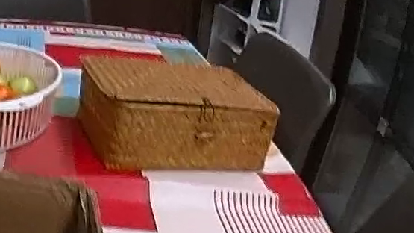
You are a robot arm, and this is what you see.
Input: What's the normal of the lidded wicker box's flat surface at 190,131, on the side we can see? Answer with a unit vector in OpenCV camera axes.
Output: (0.45, 0.40, -0.80)
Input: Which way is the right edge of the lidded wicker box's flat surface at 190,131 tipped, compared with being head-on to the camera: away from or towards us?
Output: Away.
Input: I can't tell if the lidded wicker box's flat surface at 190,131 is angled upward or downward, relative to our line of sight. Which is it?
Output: Down.
